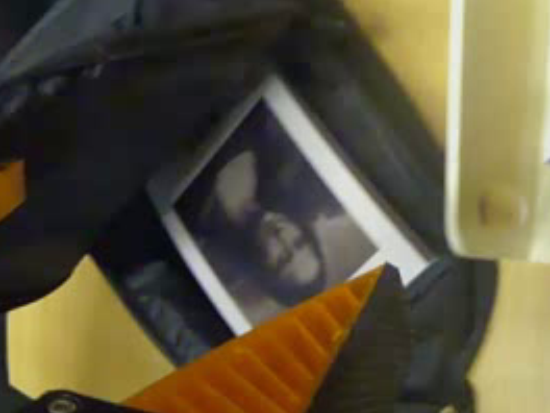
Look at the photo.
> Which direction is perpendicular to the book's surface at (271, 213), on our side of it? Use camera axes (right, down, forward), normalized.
(-0.59, 0.02, -0.81)
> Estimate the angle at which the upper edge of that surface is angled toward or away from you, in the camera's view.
Toward by 2°.
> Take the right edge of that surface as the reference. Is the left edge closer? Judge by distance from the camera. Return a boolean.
False
